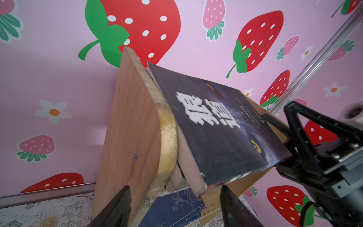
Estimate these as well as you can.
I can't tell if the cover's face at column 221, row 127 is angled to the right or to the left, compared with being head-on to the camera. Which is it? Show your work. Normal (right, down, forward): [0.45, -0.70, -0.56]
Result: Right
